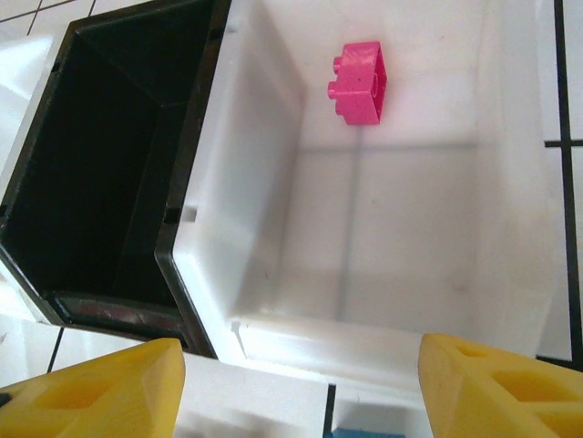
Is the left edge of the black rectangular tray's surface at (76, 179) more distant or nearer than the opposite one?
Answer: Nearer.
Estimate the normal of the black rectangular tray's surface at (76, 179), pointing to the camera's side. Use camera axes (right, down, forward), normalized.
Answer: (0.90, 0.03, -0.43)
